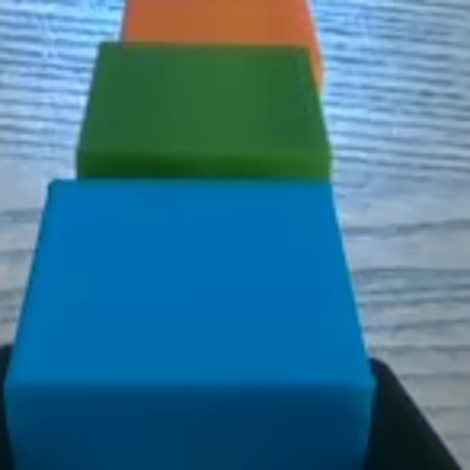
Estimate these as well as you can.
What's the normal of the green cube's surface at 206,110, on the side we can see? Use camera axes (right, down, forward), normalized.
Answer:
[0.02, -0.78, -0.63]
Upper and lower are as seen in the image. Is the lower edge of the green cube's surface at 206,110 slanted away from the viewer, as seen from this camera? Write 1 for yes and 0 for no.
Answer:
0
